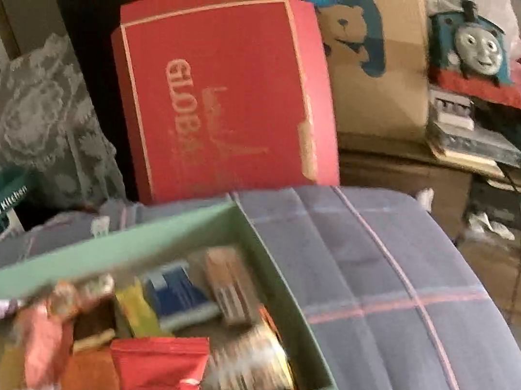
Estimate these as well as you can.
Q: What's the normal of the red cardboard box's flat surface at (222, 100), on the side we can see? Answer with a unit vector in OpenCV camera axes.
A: [-0.04, 0.19, -0.98]
